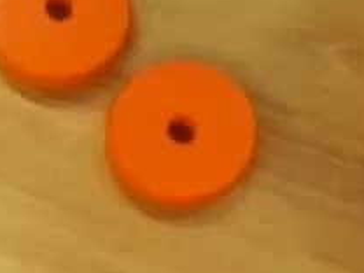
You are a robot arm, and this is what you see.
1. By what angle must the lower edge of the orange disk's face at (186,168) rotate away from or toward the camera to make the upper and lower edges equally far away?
turn it 13° away from the camera
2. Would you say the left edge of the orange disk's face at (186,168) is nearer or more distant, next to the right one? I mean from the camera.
nearer
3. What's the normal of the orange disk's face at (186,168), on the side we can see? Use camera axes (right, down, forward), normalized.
[0.15, -0.25, -0.96]
